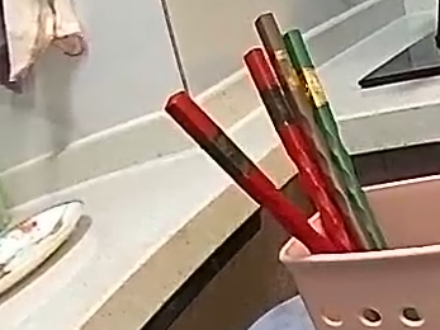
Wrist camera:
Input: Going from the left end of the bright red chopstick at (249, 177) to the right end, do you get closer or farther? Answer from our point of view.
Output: Farther.
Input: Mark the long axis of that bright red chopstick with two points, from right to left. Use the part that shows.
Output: (332, 258) and (169, 96)
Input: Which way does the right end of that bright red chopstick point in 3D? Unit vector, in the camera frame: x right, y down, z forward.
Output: x=0.69, y=0.65, z=0.32
